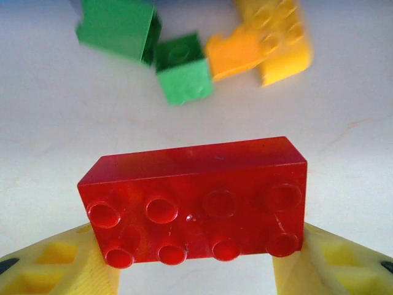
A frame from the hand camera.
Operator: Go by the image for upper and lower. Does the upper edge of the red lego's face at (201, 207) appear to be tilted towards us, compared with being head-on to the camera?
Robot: Yep
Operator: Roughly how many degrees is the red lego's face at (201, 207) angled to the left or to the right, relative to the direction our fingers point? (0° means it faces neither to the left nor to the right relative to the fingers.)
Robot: 0°
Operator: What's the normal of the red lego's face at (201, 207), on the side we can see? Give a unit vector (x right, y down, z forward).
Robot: [0.00, 0.33, -0.94]
